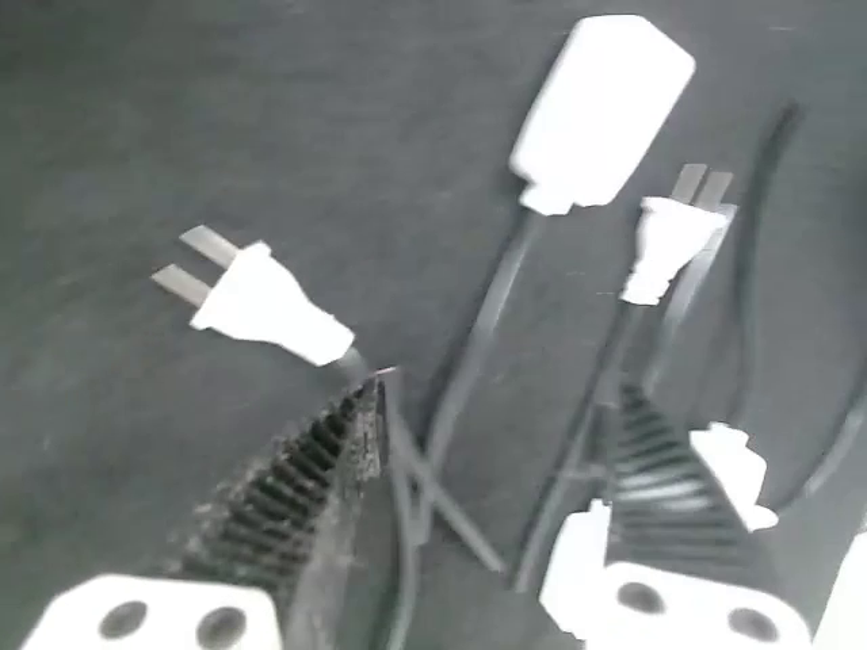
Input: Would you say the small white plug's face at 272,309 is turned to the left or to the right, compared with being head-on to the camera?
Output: to the right
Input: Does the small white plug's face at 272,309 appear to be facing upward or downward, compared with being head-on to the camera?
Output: downward
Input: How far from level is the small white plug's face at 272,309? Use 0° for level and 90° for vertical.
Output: 1°
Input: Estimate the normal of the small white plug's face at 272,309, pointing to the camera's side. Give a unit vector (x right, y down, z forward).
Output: (0.47, 0.29, -0.83)
